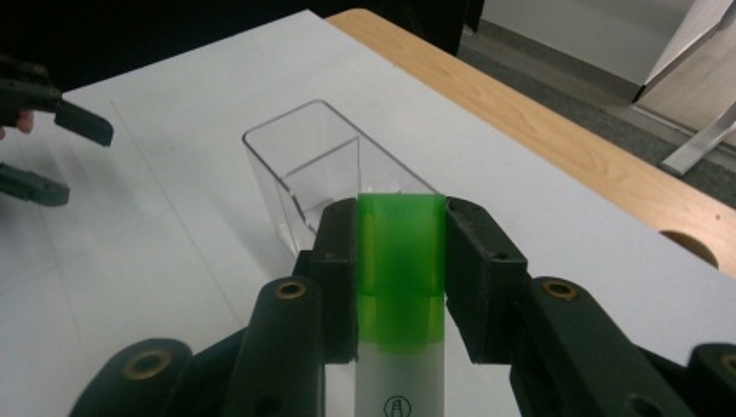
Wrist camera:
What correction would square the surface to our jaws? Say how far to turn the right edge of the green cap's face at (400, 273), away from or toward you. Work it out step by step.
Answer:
Normal (right, down, forward): (0.01, -0.11, -0.99)
Line between the fingertips: (1.00, 0.01, 0.01)
Result: 0°
